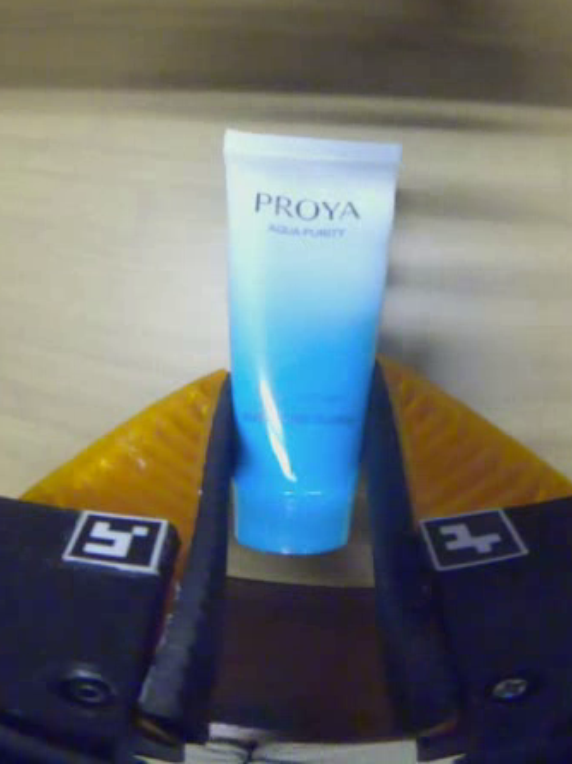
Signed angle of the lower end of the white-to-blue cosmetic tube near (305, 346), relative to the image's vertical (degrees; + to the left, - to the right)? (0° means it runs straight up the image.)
2

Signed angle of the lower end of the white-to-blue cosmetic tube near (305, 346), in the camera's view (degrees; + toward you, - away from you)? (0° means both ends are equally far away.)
-18

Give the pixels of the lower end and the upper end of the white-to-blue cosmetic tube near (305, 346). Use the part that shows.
(297, 555) and (313, 131)

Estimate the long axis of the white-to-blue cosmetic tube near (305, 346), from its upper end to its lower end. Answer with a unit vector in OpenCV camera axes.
(-0.03, 0.95, 0.33)

